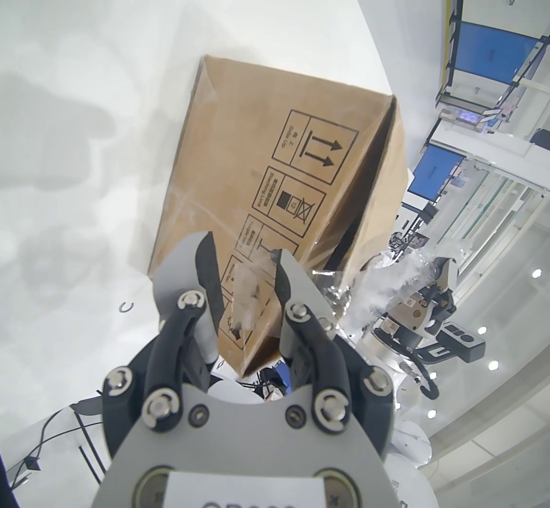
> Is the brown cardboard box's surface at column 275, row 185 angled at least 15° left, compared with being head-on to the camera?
yes
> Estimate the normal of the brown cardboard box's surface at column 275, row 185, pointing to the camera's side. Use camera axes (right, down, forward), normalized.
[-0.48, 0.13, -0.87]
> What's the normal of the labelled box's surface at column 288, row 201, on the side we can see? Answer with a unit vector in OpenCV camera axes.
[-0.48, 0.14, -0.87]
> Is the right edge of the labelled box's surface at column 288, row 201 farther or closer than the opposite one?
closer
